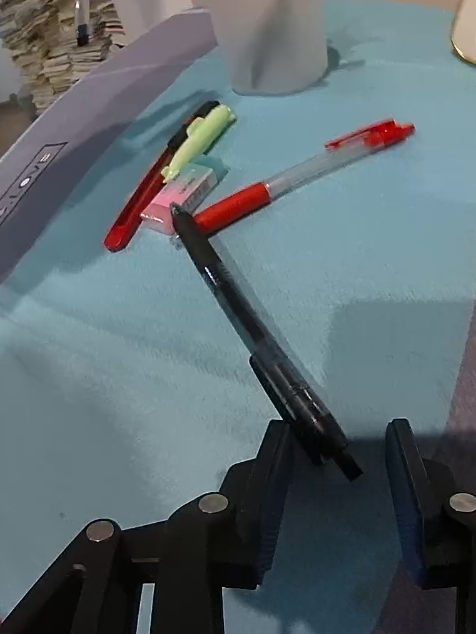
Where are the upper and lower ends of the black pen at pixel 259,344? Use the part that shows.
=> 173,203 and 353,480
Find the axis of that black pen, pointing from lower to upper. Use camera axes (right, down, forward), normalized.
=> x=-0.44, y=-0.70, z=0.56
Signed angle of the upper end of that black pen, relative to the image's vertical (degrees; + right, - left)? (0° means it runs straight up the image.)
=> -33
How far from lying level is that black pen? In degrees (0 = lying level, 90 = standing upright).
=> 2 degrees
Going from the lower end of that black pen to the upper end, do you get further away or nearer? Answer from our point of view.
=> further away
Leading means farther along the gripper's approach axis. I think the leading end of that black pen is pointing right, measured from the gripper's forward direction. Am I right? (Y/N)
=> N
